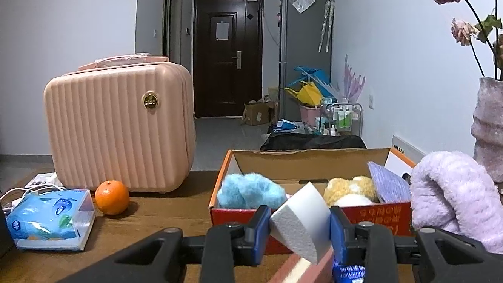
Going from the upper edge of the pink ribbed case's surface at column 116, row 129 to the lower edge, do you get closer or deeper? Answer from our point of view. deeper
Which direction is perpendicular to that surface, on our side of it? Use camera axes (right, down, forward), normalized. x=0.01, y=0.28, z=-0.96
